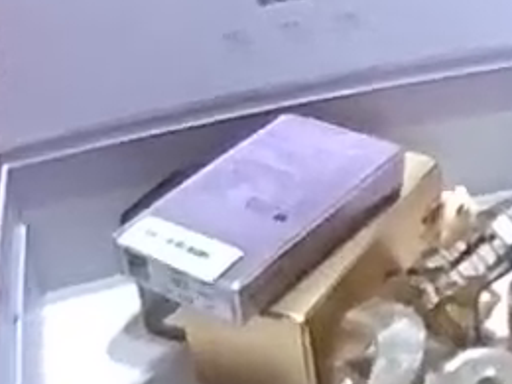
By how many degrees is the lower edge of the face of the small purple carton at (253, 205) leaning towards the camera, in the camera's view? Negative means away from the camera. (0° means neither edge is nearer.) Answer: 56
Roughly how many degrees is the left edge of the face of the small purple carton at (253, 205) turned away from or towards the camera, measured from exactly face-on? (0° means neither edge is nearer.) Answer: 7 degrees away.
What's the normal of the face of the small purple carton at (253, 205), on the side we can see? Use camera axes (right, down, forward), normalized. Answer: [-0.06, -0.84, -0.54]
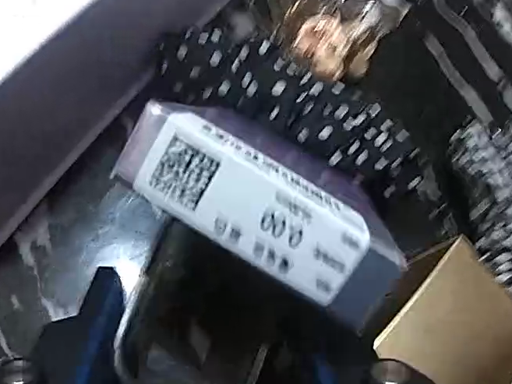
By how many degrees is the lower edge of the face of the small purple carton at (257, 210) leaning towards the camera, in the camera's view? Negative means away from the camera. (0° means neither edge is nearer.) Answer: -10
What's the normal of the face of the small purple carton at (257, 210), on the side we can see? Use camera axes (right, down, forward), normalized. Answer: [-0.07, 0.14, -0.99]
